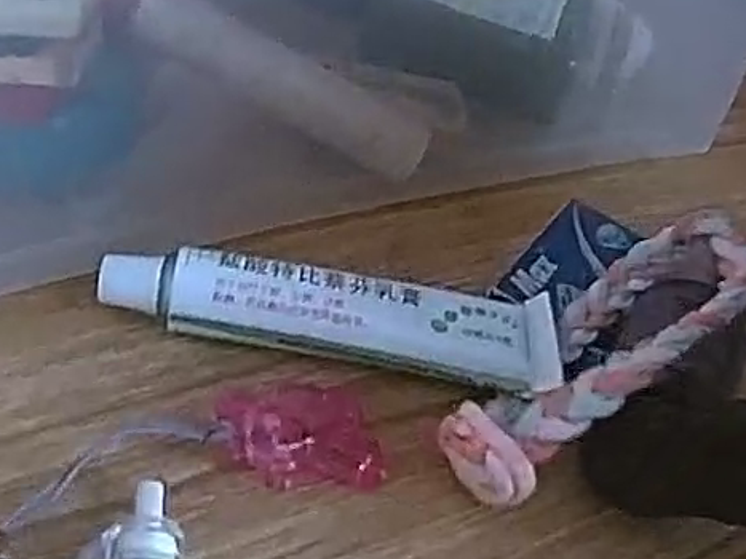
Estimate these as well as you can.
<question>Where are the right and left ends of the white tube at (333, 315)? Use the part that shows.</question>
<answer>(565, 361) and (98, 276)</answer>
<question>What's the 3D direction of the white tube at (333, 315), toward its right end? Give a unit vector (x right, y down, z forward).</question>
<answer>(0.98, 0.17, 0.13)</answer>
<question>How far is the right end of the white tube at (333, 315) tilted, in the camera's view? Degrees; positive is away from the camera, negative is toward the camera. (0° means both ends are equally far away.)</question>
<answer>6</answer>
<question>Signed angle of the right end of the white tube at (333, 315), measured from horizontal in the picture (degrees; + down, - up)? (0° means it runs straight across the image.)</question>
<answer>10</answer>
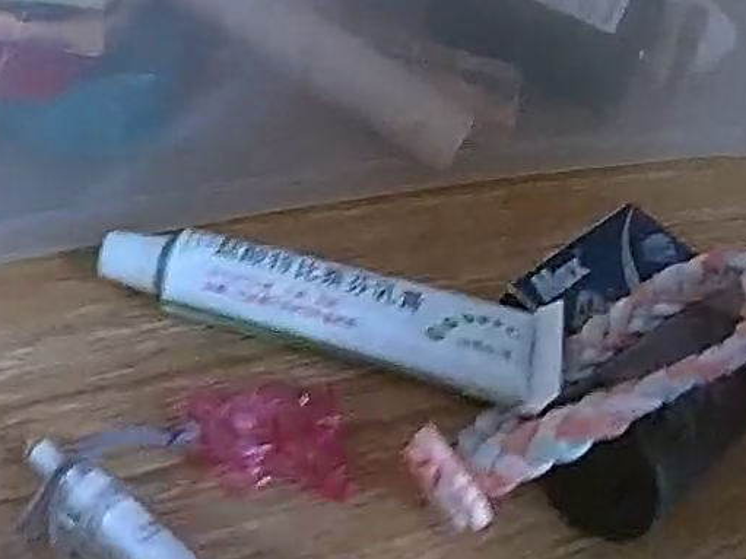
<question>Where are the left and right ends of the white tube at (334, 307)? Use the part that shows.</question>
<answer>(101, 245) and (564, 374)</answer>
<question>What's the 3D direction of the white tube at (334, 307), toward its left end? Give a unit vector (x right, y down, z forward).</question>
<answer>(-0.96, -0.27, -0.02)</answer>
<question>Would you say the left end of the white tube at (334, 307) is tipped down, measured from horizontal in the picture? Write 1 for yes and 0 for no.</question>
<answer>0</answer>
